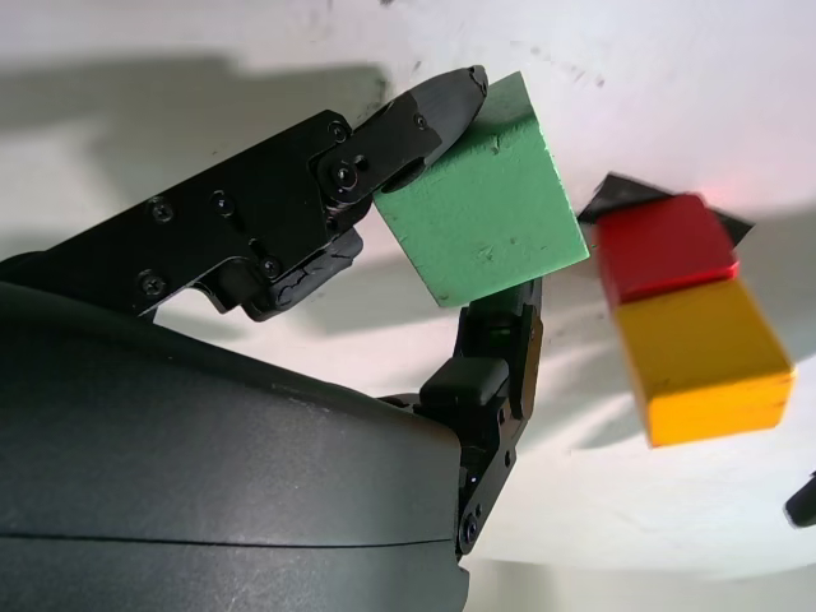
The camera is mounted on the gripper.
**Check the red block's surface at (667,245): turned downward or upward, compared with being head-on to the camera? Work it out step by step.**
Normal (right, down, forward): (-0.36, -0.61, -0.70)
Result: Up

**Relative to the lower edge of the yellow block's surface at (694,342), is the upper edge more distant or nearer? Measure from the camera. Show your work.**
Normal (right, down, forward): (-0.38, -0.60, -0.71)
Result: More distant

